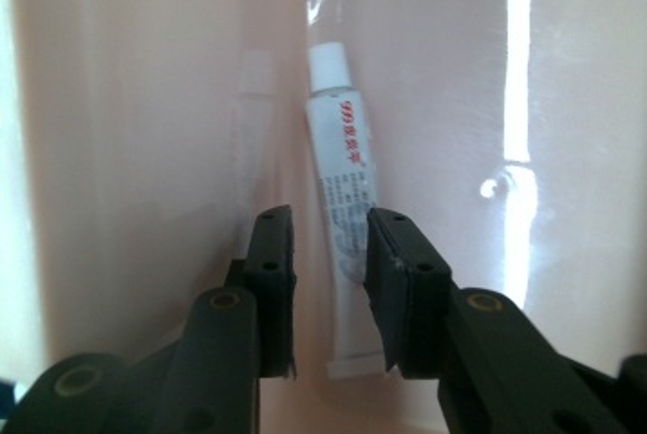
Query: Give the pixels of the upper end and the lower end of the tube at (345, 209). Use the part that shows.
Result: (332, 41) and (356, 376)
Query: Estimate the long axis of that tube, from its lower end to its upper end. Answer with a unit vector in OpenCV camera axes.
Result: (-0.08, -0.99, -0.12)
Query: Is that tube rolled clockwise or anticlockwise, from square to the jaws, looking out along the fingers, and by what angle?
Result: 5 degrees anticlockwise
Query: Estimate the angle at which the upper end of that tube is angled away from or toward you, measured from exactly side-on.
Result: 7 degrees toward
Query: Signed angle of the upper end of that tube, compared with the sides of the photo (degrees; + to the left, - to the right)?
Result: 4
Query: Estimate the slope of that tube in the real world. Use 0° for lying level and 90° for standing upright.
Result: 1 degree
